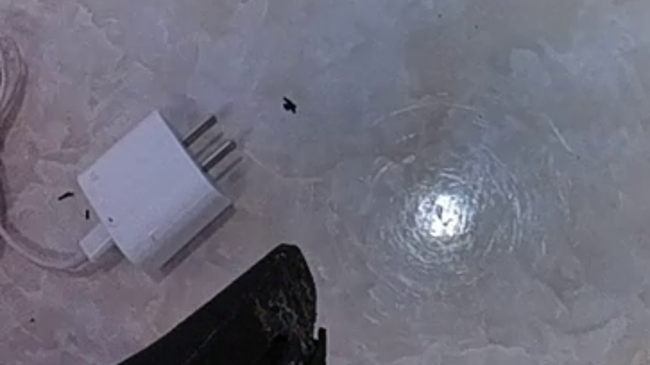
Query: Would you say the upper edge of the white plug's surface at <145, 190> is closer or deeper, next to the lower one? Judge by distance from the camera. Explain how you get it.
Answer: Normal (right, down, forward): x=-0.11, y=-0.24, z=-0.97
Result: Deeper
